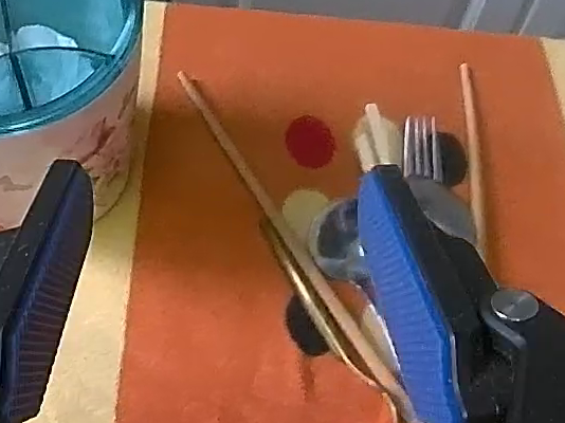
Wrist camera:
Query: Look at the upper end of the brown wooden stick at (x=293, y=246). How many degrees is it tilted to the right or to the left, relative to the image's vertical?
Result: 34° left
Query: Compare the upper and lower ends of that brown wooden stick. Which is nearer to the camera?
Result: lower
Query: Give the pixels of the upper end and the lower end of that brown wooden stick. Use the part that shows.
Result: (x=179, y=72) and (x=410, y=415)
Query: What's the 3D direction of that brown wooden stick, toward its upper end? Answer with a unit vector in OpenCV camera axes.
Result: [-0.52, -0.78, 0.35]
